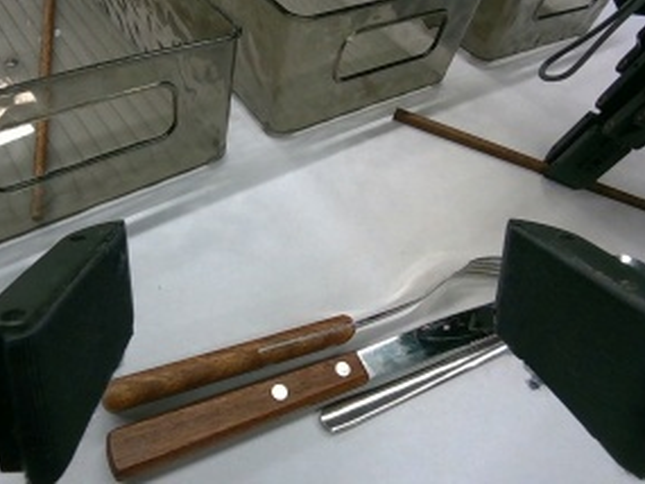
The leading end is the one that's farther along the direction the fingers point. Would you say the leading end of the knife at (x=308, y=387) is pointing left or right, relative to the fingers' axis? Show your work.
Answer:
Ends: right (x=499, y=317); left (x=108, y=458)
Axis, left to right (right, down, forward): (0.86, -0.20, 0.46)
Fingers: (-0.09, -0.36, 0.93)
Result: Right
